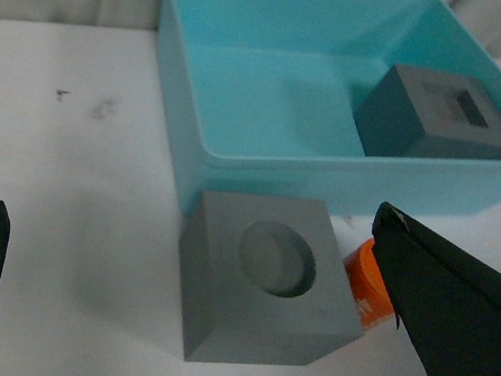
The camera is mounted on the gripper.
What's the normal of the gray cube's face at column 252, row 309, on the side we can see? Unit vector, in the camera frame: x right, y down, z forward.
x=0.34, y=-0.52, z=-0.79
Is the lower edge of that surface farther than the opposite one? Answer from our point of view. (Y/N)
N
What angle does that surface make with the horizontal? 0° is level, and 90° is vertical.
0°
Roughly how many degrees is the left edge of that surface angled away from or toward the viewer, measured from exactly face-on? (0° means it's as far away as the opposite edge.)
toward the viewer by 21°
